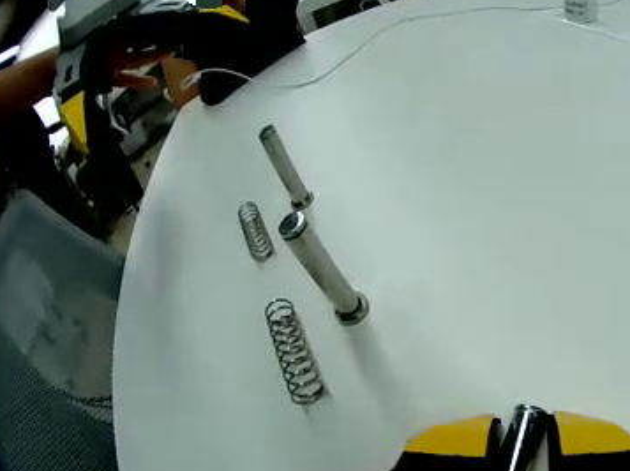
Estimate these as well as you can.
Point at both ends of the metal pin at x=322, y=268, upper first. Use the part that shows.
x=285, y=216 and x=362, y=319
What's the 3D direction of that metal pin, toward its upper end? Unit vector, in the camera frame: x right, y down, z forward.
x=-0.46, y=-0.65, z=-0.61
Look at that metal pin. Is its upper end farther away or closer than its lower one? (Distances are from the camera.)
Closer
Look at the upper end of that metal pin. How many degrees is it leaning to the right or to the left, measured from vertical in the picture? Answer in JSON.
{"direction": "left", "degrees": 37}
